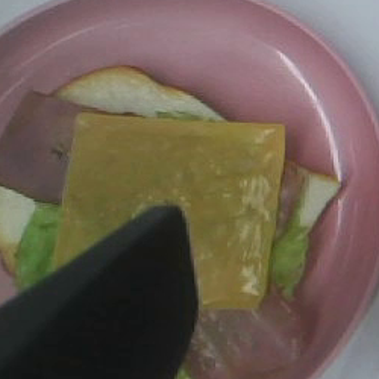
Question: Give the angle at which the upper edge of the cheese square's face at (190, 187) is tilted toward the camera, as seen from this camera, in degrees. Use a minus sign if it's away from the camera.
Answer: -5

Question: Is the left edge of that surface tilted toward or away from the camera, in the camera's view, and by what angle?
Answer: 3° away from the camera.

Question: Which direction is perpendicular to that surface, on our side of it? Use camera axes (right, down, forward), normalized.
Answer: x=-0.06, y=-0.08, z=-0.99

